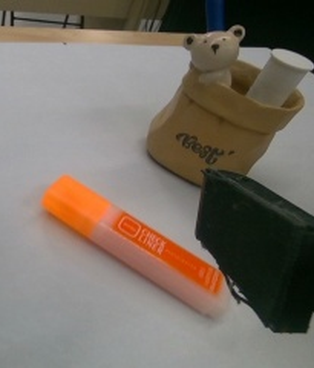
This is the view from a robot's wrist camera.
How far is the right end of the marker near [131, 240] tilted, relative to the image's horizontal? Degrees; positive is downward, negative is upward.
34
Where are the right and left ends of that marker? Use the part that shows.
[226, 304] and [50, 185]
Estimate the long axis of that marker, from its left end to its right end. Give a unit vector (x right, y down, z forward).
(0.84, 0.54, -0.02)
